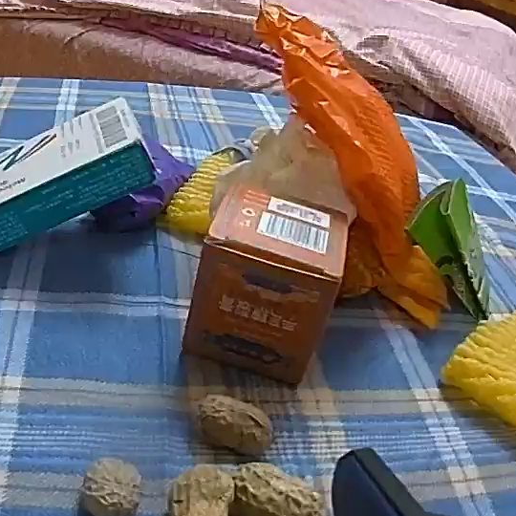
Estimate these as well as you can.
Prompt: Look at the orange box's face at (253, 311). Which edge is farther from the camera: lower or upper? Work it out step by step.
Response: Normal (right, down, forward): [-0.18, 0.53, -0.83]
Result: The lower edge.

